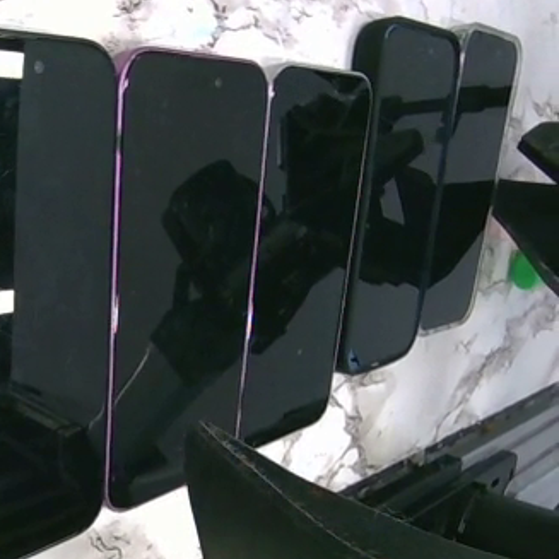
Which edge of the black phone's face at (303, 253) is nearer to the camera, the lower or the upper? upper
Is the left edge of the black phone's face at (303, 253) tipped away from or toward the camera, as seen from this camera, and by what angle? 60° toward
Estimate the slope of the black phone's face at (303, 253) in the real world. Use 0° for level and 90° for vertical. 1°
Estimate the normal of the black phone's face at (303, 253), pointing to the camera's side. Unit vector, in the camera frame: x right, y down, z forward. x=0.85, y=0.16, z=-0.51
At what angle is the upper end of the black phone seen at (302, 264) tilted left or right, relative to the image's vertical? 6° right
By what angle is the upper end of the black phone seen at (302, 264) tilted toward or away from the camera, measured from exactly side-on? 9° toward
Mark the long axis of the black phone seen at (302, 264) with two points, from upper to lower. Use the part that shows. (323, 64) and (282, 448)
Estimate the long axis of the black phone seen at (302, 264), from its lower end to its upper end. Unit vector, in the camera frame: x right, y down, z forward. x=0.07, y=-0.98, z=-0.18
